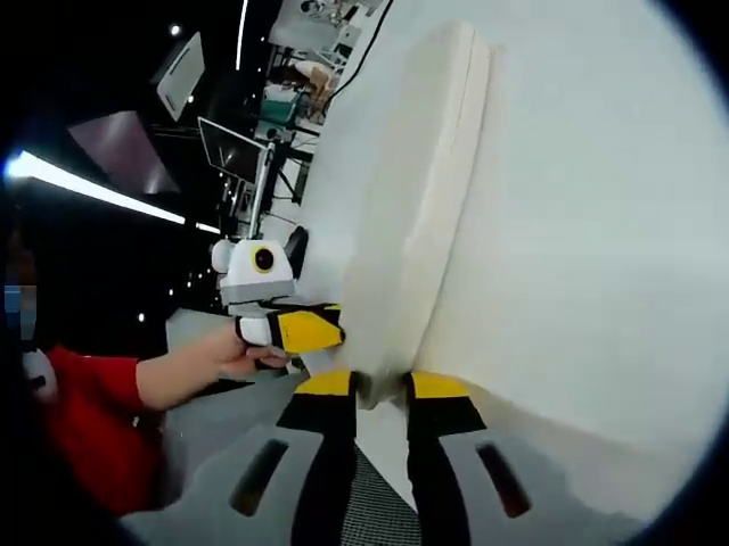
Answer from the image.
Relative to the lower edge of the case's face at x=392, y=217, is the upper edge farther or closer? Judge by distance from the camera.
Farther.
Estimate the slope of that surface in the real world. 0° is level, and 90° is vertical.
4°.
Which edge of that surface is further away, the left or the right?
Left.
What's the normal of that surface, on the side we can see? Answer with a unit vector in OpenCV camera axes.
[-0.86, -0.10, -0.50]
